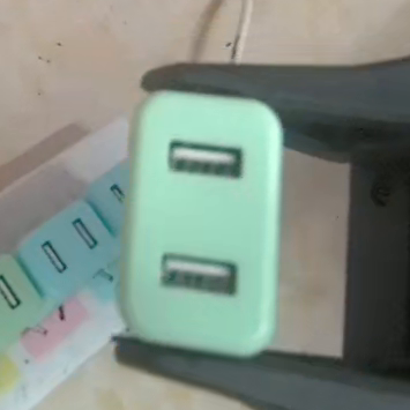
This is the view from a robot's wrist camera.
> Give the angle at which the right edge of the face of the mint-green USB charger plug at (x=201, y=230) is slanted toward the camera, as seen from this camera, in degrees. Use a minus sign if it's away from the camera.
-4
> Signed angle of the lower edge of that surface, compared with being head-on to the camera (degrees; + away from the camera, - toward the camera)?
-3
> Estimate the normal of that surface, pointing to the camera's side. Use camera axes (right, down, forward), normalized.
x=0.07, y=-0.08, z=-0.99
